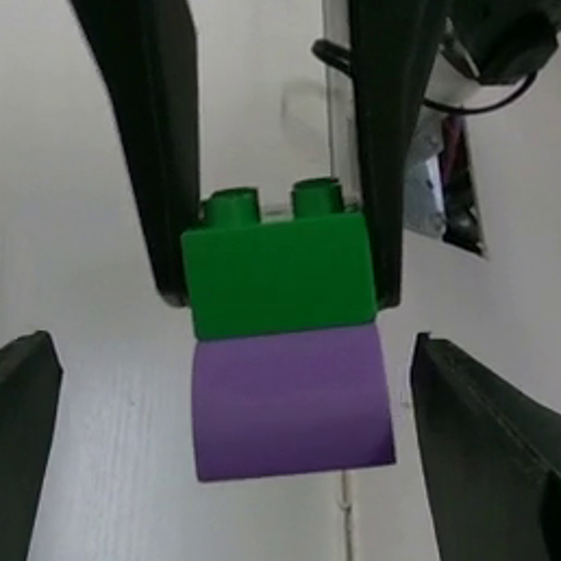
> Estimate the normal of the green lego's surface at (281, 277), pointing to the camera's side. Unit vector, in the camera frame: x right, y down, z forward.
x=-0.02, y=0.18, z=-0.98
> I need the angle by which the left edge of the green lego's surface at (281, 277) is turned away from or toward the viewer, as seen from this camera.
away by 1 degree
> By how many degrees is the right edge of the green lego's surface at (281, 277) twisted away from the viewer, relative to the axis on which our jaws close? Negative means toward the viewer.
-2
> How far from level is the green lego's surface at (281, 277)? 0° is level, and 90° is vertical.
50 degrees
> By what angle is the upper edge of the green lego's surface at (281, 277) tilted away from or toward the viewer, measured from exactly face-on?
toward by 10 degrees
